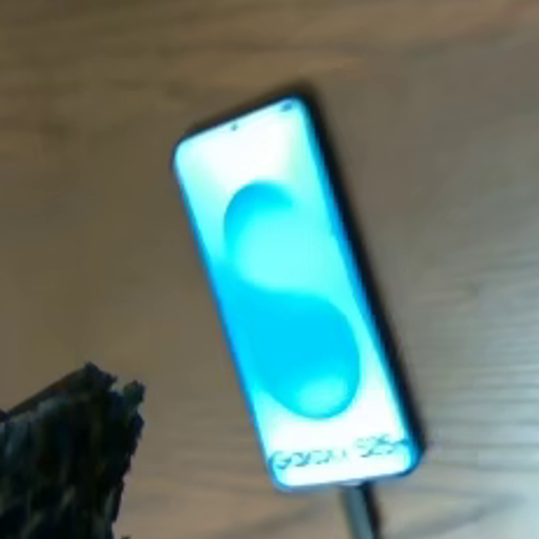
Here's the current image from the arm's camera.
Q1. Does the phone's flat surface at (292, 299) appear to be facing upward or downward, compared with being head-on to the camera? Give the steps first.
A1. Normal (right, down, forward): [-0.59, 0.25, -0.77]
Result: Down

